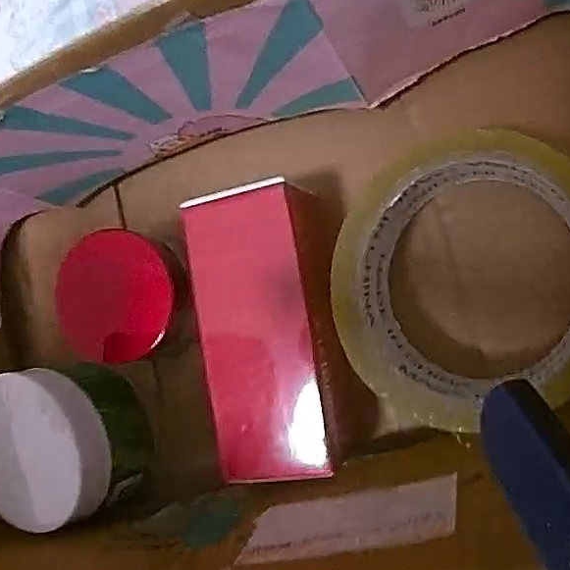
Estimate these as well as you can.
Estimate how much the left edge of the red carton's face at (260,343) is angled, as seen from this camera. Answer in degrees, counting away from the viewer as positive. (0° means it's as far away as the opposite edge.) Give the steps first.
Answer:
Normal (right, down, forward): x=-0.30, y=-0.01, z=-0.95
Result: 20
